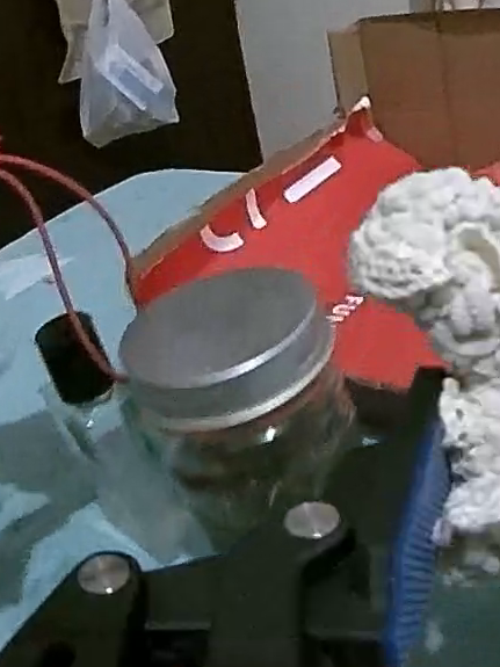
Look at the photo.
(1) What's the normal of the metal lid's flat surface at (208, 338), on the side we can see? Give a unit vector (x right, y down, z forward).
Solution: x=-0.30, y=-0.81, z=-0.49
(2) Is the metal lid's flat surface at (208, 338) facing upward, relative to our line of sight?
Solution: Yes.
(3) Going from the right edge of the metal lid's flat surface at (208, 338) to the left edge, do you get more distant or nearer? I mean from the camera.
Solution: More distant.
